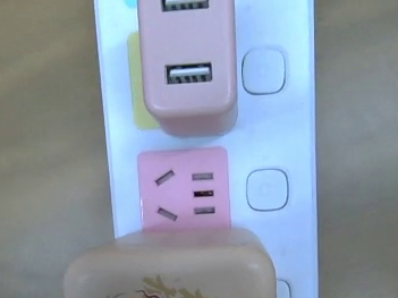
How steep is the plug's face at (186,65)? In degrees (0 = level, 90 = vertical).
2°
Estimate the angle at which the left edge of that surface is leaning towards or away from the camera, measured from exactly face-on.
away by 3°
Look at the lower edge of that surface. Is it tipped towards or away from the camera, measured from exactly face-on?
towards
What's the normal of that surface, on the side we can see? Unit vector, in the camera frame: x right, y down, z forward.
x=-0.03, y=-0.07, z=-1.00
